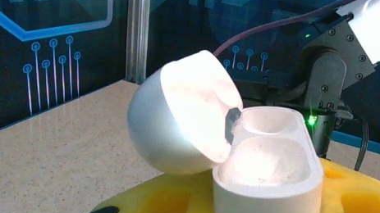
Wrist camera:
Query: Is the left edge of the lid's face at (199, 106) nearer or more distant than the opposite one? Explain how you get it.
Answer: Normal (right, down, forward): (0.61, -0.53, -0.59)
Result: Nearer.
